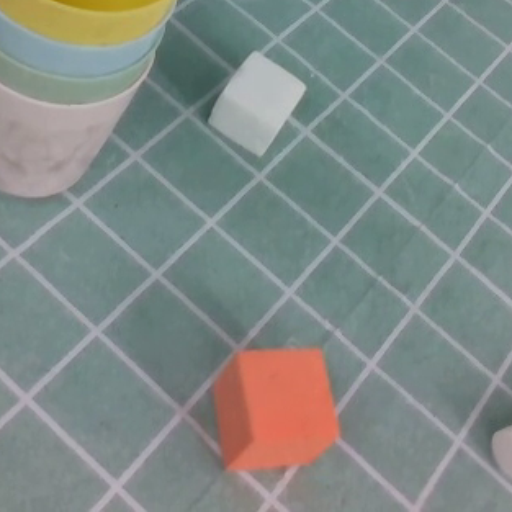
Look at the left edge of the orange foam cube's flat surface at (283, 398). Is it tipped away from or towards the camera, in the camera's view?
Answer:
Towards.
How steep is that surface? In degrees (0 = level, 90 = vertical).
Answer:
1 deg.
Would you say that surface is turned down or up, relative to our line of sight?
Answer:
Up.
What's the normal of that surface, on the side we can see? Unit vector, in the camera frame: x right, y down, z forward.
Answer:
(0.36, -0.42, -0.84)
